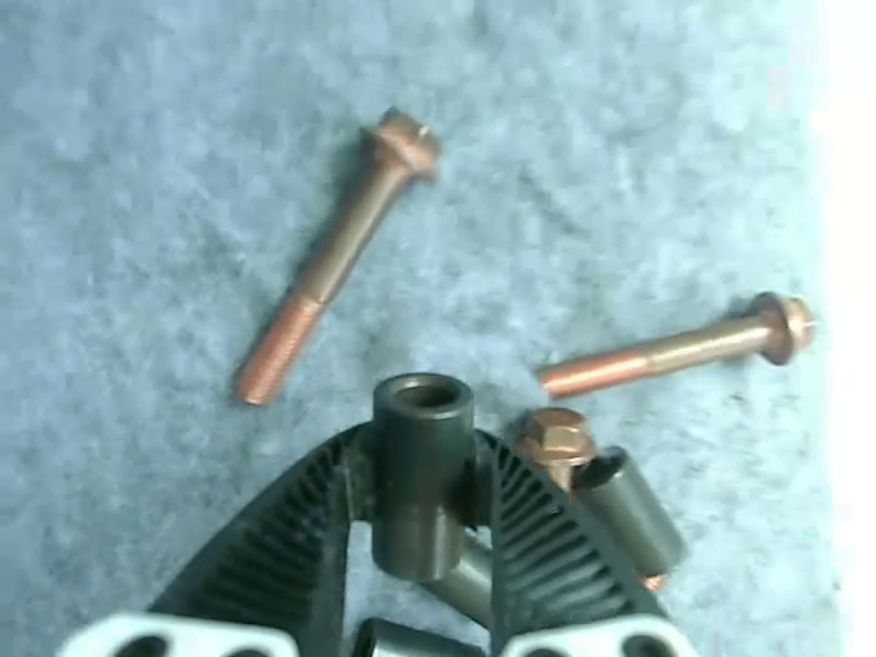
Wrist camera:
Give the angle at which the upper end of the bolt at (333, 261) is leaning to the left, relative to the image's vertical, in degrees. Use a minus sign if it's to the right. -33
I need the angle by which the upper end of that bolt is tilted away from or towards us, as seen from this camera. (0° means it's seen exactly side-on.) 9 deg towards us
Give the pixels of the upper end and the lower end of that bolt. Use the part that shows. (421, 123) and (243, 399)
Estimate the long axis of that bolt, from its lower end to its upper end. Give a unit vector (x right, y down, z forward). (0.56, -0.82, -0.14)
